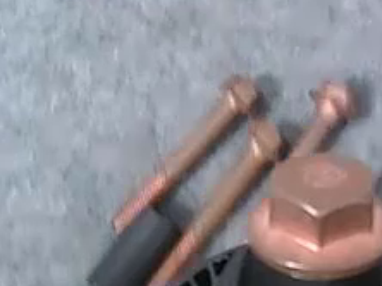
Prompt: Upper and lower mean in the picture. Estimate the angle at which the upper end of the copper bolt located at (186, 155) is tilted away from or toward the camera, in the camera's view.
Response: 5° toward.

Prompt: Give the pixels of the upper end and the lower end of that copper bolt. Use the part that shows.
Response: (254, 83) and (115, 231)

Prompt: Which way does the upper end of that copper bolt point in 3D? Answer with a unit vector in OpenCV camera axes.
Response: [0.67, -0.74, -0.08]

